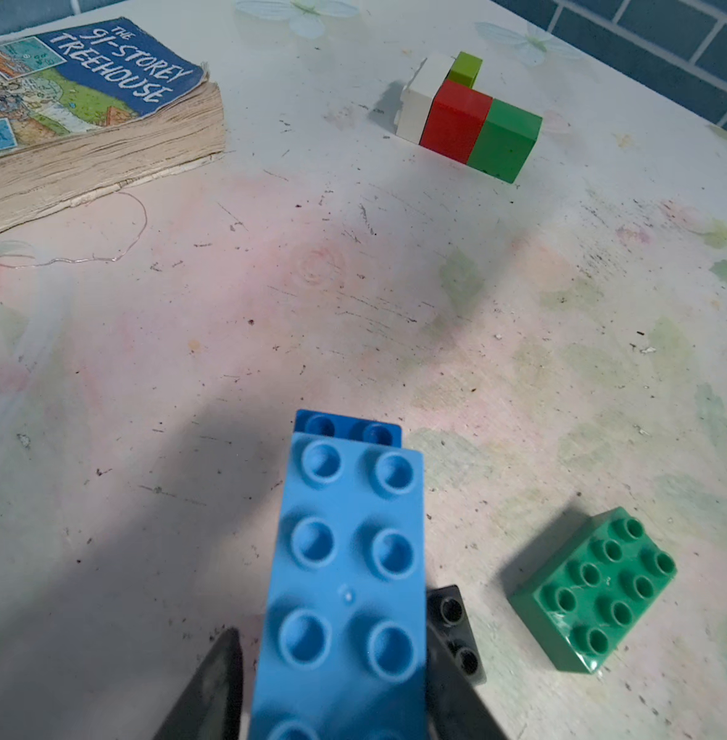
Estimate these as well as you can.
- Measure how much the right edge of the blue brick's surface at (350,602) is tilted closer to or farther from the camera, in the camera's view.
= 8 degrees farther
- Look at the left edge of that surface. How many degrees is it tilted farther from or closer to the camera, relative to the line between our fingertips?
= 5 degrees closer
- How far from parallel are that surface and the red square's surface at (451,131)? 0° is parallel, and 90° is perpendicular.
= 87 degrees
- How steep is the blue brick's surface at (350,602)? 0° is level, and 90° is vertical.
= 3 degrees
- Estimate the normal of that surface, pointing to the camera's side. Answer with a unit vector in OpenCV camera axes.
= (0.16, -0.50, -0.85)
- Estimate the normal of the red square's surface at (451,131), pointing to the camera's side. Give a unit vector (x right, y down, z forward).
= (-0.35, 0.75, -0.56)
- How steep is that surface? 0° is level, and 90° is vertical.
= 90 degrees
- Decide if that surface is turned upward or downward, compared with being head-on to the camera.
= Down
